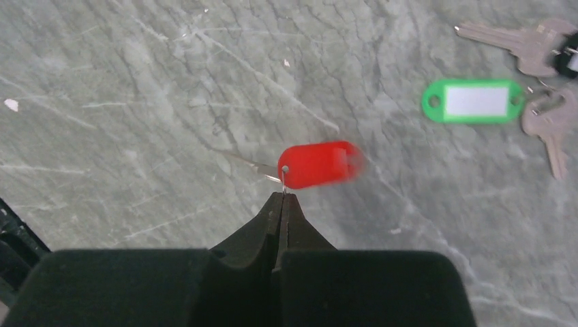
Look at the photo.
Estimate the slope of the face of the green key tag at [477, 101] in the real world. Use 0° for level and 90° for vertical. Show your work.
Normal (right, down, forward): x=-0.10, y=0.25, z=-0.96
Up: x=-0.14, y=0.46, z=-0.88
Result: 13 deg
